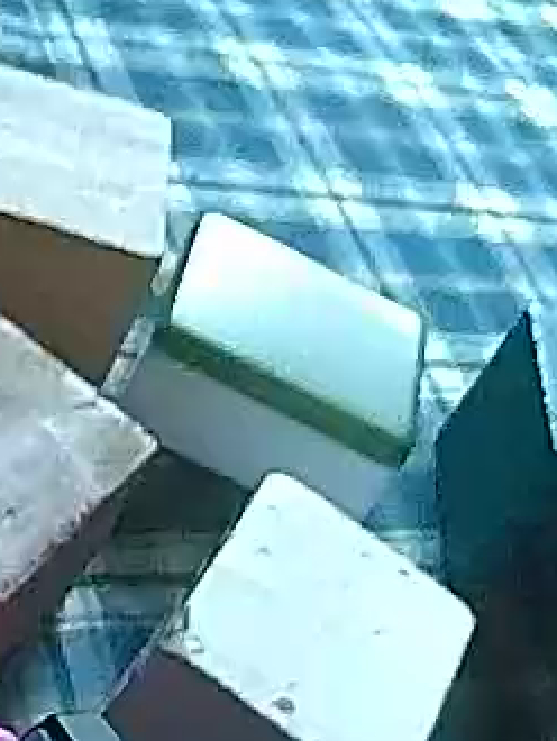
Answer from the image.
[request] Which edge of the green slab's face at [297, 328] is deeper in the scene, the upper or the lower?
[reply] the upper edge
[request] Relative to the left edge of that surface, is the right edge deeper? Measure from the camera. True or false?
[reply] true
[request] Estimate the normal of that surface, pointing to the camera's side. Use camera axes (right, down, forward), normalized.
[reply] [0.41, -0.62, -0.66]
